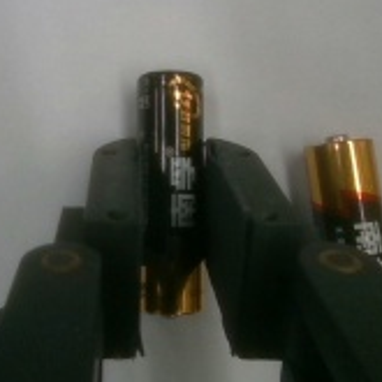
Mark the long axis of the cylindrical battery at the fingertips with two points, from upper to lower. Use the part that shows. (170, 72) and (175, 316)
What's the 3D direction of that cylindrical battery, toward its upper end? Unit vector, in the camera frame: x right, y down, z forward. x=-0.02, y=-1.00, z=-0.02
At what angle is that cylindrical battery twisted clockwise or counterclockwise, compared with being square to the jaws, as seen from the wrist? 1° counterclockwise
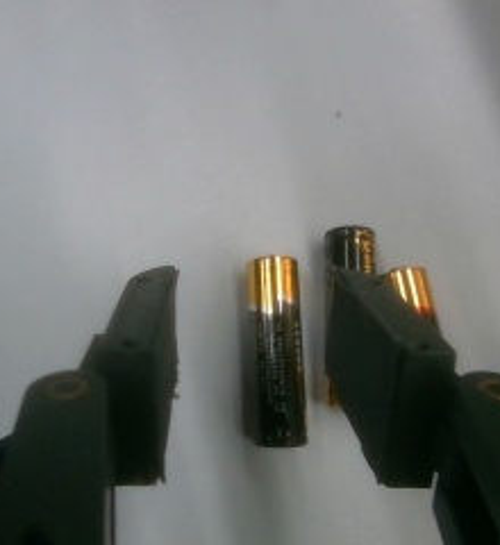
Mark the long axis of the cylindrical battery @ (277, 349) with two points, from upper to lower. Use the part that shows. (272, 257) and (283, 446)
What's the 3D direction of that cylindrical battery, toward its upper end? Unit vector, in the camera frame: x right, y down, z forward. x=-0.05, y=-0.98, z=0.20
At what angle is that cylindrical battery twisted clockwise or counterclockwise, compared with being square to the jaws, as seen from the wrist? 2° counterclockwise
